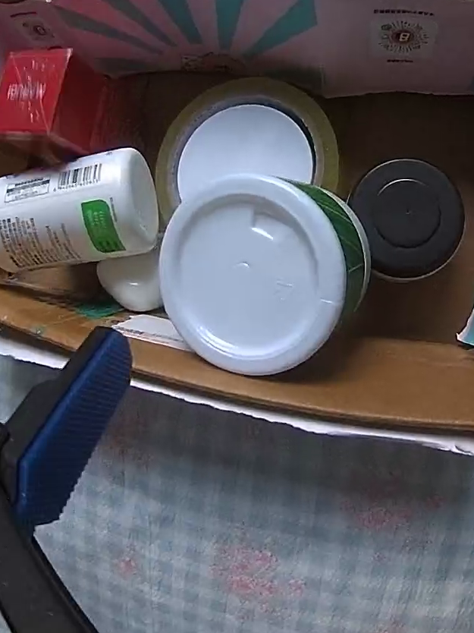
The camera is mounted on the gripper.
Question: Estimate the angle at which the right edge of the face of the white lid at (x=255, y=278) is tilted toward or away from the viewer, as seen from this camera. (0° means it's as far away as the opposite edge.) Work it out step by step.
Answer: Normal (right, down, forward): [-0.45, 0.18, -0.88]
Result: toward by 24 degrees

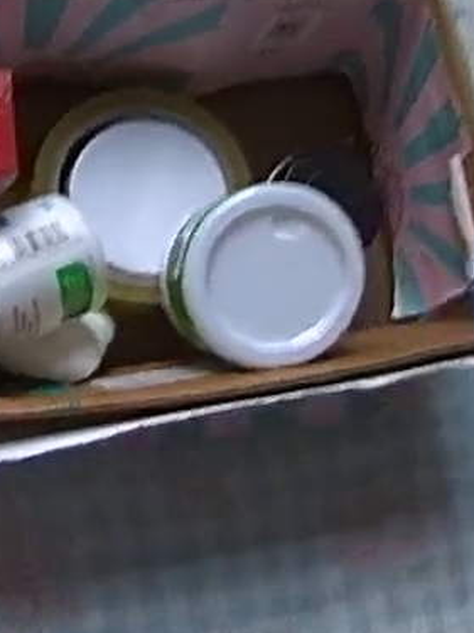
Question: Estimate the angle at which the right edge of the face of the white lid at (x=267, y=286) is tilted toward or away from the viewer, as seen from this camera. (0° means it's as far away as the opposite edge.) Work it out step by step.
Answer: Normal (right, down, forward): [0.23, 0.02, -0.97]
Result: away by 15 degrees

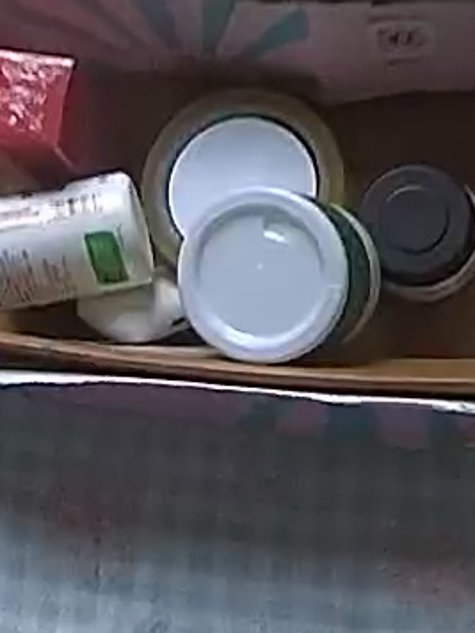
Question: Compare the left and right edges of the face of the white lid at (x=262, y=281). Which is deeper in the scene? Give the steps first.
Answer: Normal (right, down, forward): [-0.39, -0.02, -0.92]
Result: left

